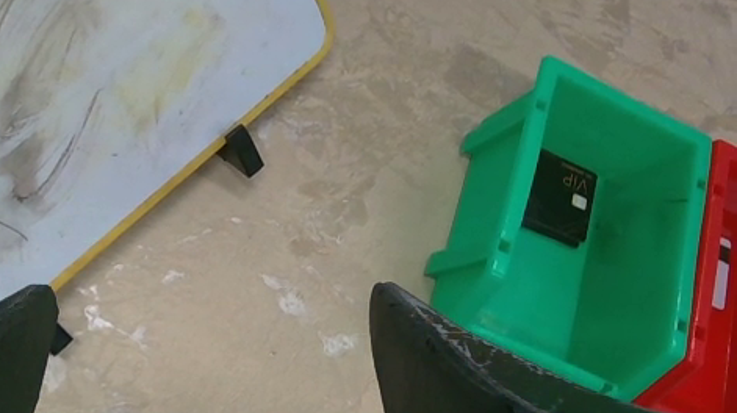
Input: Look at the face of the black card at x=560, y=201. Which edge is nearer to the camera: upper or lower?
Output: The lower edge
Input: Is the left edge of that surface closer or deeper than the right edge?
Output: Closer
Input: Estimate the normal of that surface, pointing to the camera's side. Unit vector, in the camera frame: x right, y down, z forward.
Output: [0.40, -0.22, -0.89]
